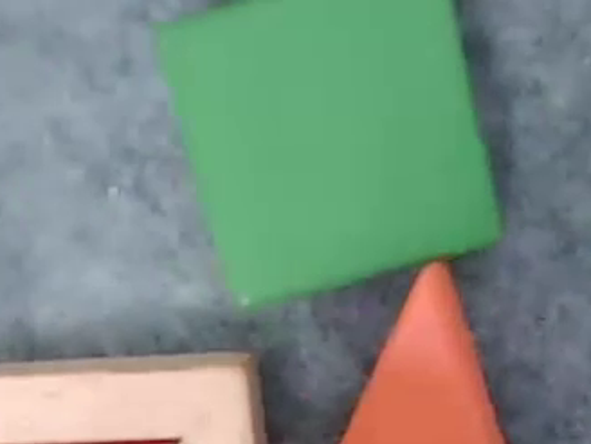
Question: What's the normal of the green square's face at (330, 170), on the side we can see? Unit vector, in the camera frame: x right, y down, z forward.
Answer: [-0.13, 0.04, -0.99]

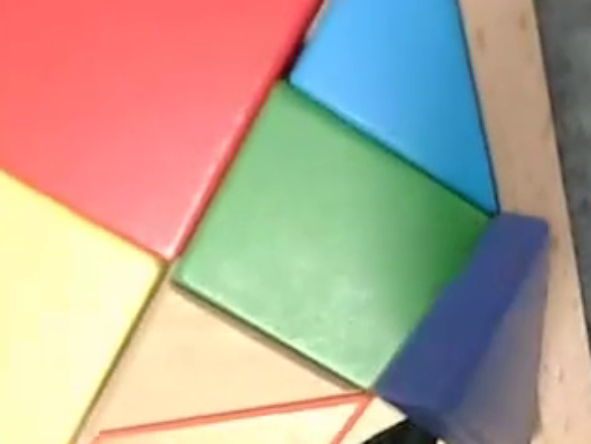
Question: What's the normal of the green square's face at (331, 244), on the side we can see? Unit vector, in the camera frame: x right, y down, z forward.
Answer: [-0.20, 0.30, -0.93]

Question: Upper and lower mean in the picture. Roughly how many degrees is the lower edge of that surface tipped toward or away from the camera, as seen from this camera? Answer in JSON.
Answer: {"direction": "away", "degrees": 19}

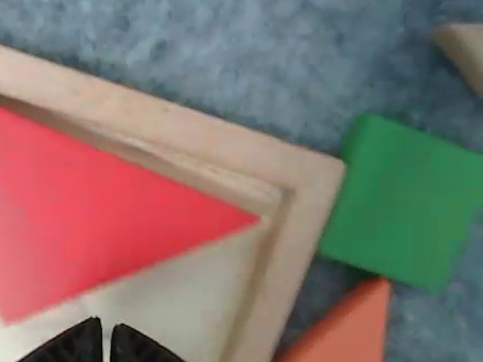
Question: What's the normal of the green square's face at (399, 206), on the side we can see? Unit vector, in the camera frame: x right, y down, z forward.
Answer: [0.24, 0.04, -0.97]

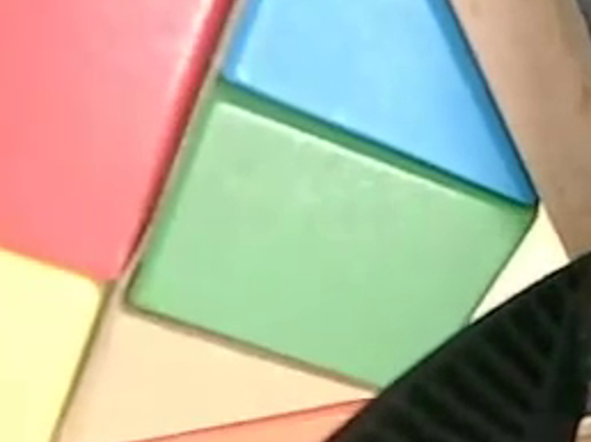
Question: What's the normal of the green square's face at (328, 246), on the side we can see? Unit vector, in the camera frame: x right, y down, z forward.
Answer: [-0.25, 0.67, -0.70]

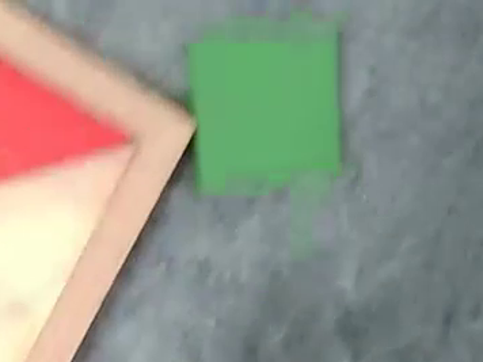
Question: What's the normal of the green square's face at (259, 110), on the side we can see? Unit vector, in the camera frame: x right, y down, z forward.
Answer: [0.25, -0.10, -0.96]

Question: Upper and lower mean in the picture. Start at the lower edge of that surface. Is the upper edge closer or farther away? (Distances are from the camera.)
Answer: farther away

